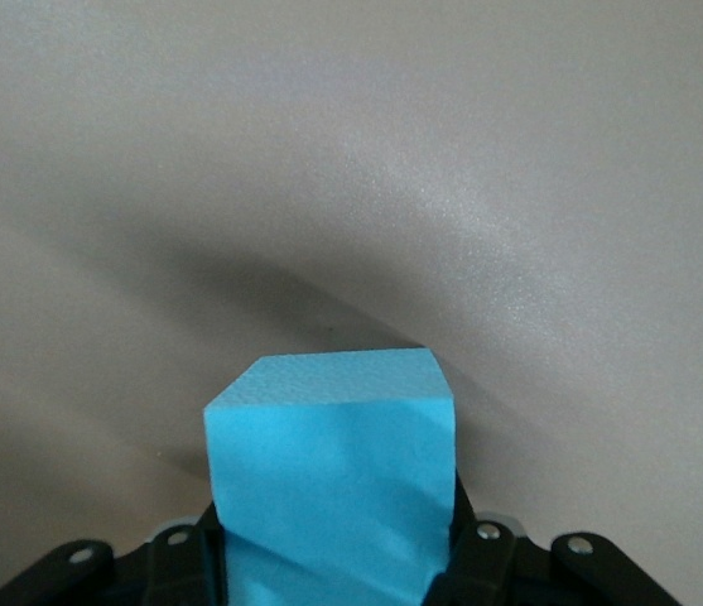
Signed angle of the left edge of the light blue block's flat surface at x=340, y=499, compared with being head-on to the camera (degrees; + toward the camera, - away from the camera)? -4
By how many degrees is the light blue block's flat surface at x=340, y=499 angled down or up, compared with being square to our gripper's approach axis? Down by 1 deg
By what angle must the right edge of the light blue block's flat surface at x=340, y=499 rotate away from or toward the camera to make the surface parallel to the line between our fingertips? 0 deg
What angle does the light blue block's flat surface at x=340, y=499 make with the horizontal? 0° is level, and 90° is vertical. 2 deg
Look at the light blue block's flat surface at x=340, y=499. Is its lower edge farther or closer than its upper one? Farther
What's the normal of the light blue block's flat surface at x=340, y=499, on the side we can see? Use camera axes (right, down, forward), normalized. [-0.04, 0.13, -0.99]
